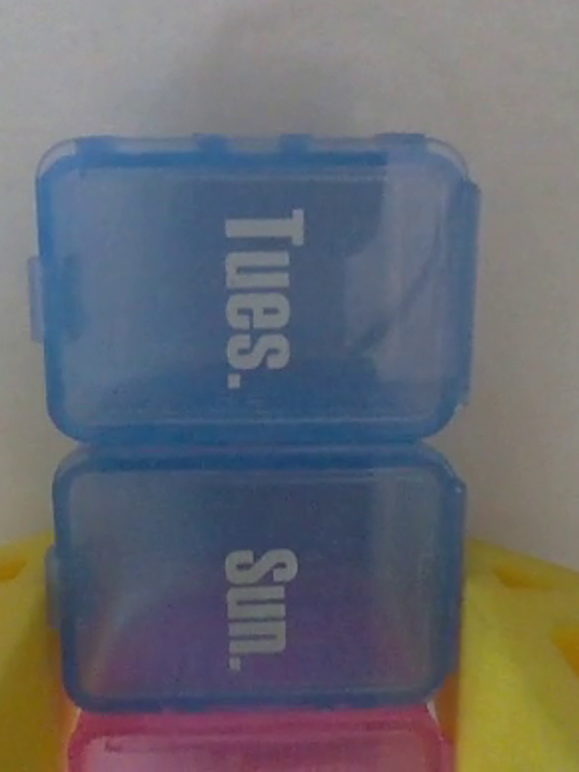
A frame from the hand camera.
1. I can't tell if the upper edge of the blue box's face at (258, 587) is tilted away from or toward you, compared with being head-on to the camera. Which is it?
Toward
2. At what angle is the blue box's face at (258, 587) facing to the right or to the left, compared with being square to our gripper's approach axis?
2 degrees right
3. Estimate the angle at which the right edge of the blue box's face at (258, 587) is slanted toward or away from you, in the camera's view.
3 degrees away
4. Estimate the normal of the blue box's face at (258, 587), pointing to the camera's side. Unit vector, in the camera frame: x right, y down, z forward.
[0.08, 0.24, -0.97]
